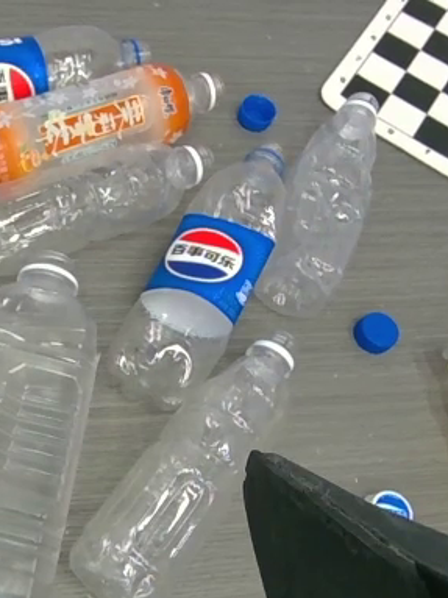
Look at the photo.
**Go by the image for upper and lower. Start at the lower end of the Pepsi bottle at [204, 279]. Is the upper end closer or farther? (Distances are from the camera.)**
farther

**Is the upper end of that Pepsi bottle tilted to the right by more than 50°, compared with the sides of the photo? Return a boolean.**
false

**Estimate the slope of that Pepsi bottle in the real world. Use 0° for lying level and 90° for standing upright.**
2°

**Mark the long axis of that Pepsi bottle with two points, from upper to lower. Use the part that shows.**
[274, 144] and [139, 402]

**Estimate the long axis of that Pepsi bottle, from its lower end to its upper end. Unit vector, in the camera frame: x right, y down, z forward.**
x=0.34, y=-0.72, z=0.61

